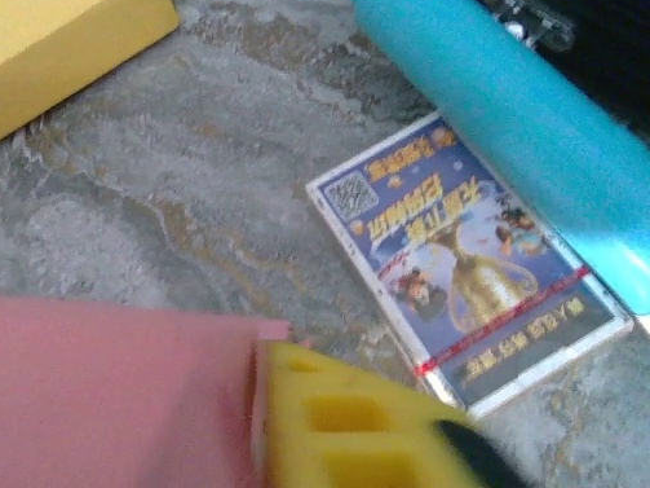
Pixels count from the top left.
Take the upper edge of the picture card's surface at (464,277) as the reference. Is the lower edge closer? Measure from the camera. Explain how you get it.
Normal (right, down, forward): x=0.00, y=-0.28, z=-0.96
Result: Yes

